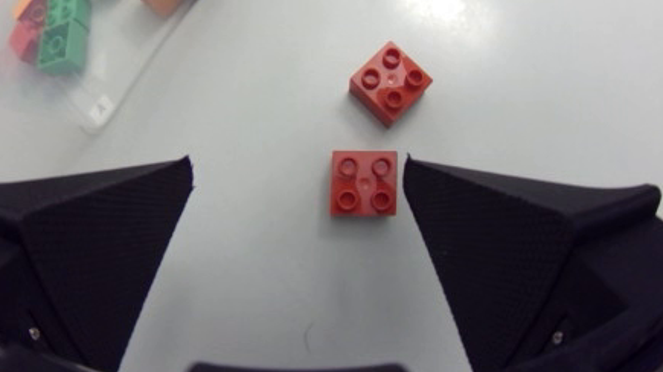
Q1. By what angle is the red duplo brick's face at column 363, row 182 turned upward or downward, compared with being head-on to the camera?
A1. Upward by 3°.

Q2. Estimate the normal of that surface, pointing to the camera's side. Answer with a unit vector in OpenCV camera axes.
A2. (-0.02, -0.03, -1.00)

